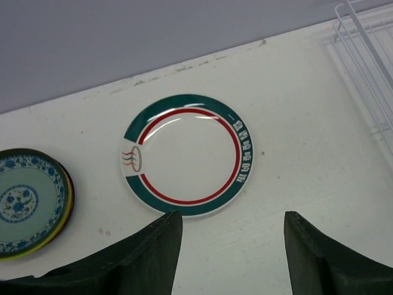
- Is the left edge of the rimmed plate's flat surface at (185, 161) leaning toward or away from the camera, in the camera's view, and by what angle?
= 7 degrees away
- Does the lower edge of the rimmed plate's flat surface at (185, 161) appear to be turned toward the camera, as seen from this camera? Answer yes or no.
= yes
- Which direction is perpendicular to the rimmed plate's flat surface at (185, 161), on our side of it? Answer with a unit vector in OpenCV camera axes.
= [-0.08, -0.40, -0.91]
